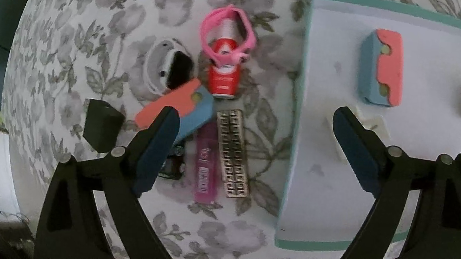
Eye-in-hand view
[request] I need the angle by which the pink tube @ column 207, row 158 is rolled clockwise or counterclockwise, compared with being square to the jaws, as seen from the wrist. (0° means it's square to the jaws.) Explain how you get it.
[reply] Ends: upper column 209, row 111; lower column 206, row 206
Axis, lower to upper (right, down, forward): x=0.06, y=-0.99, z=-0.09
Fingers: x=0.09, y=-0.60, z=0.80
Result: clockwise by 3 degrees
